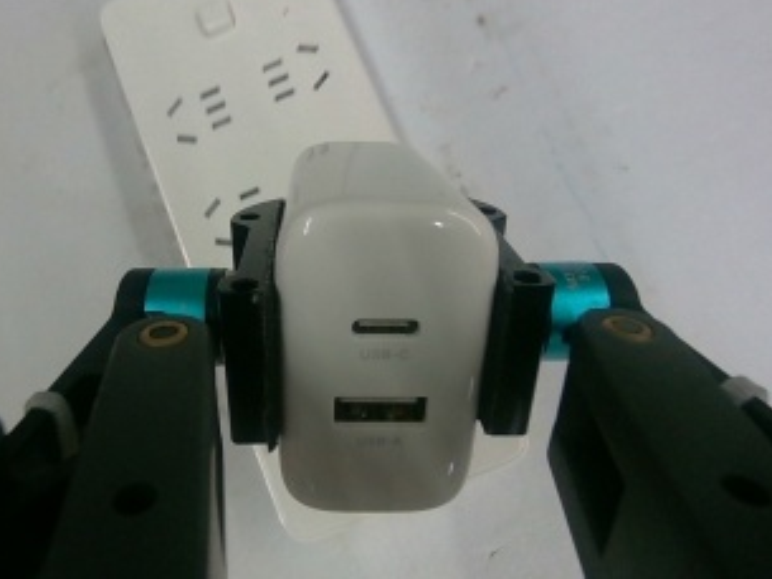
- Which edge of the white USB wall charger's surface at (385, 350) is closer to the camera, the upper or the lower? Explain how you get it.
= Normal (right, down, forward): [0.09, 0.34, -0.94]
Result: The upper edge.
